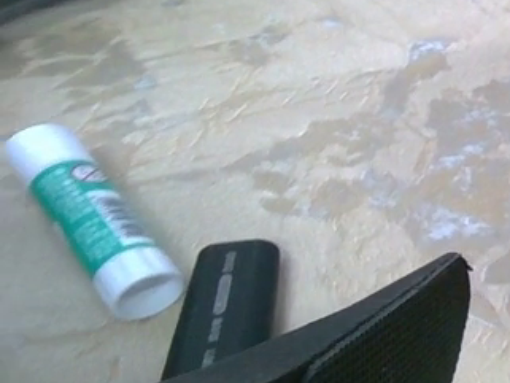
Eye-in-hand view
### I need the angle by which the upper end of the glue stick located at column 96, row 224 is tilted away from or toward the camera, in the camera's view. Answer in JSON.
{"direction": "away", "degrees": 44}

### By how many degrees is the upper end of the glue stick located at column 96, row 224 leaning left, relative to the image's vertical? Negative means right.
35

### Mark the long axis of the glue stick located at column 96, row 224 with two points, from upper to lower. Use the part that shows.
column 28, row 128 and column 158, row 312

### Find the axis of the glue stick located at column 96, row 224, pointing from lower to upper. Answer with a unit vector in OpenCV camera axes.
x=-0.45, y=-0.62, z=0.64

